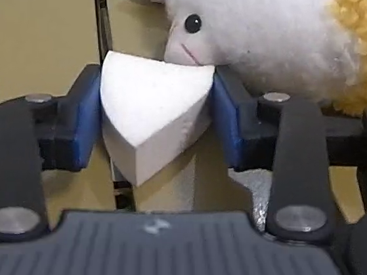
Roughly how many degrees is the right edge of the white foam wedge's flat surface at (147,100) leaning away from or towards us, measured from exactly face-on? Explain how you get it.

Normal (right, down, forward): [0.07, -0.56, -0.82]
Result: 2° away from us

